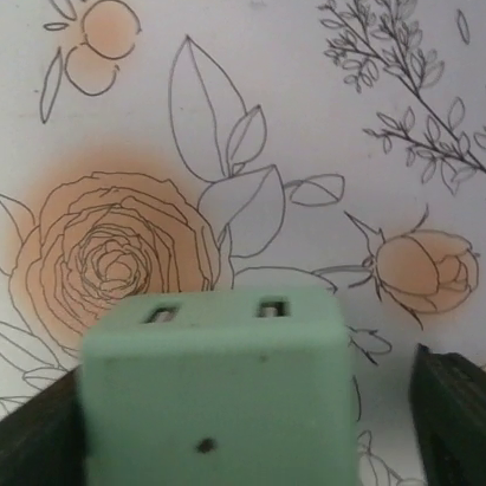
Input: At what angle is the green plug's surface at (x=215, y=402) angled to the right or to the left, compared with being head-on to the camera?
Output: 10 deg left
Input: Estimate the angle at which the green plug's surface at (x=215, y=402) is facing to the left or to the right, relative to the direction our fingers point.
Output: 3 deg left
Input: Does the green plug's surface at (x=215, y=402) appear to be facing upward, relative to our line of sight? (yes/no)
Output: No
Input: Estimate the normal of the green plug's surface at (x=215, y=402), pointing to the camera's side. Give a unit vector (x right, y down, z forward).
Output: (-0.12, 0.13, -0.98)
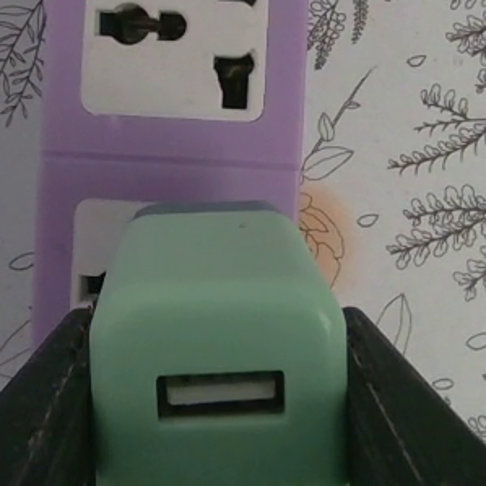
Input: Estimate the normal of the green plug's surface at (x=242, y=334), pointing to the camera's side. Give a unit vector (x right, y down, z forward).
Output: (0.07, 0.33, -0.94)
